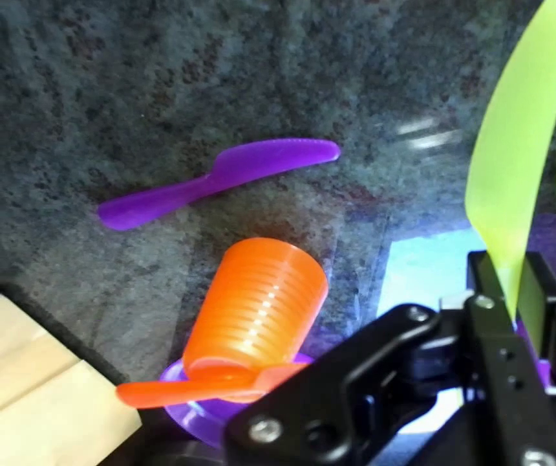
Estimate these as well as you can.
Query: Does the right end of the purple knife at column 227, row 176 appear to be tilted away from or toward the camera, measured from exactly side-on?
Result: toward
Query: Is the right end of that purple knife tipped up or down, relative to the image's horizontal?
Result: up
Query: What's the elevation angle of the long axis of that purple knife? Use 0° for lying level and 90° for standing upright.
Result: 0 degrees
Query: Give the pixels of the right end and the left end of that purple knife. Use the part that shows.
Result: column 334, row 134 and column 102, row 224
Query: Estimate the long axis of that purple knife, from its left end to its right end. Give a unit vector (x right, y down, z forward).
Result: (0.78, -0.26, -0.57)
